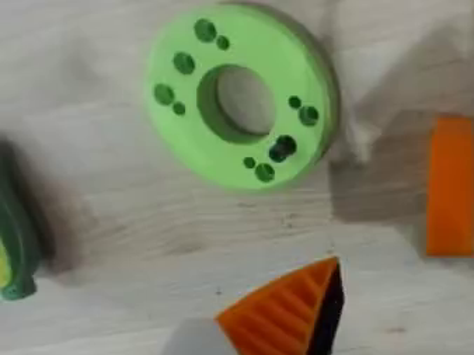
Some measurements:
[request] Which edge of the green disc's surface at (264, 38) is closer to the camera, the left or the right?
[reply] the right edge
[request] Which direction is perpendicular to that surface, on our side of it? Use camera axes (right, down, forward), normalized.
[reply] (-0.37, 0.29, -0.88)
